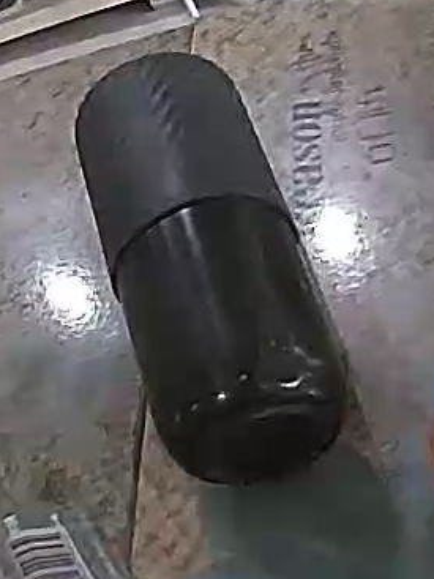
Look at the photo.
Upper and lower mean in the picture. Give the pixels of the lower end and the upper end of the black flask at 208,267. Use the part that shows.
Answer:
265,480 and 152,54
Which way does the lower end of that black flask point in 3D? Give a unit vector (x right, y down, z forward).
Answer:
x=0.22, y=0.81, z=-0.55
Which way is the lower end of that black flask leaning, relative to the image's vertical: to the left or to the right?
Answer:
Right
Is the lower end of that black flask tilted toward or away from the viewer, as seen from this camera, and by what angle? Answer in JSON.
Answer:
{"direction": "toward", "degrees": 37}
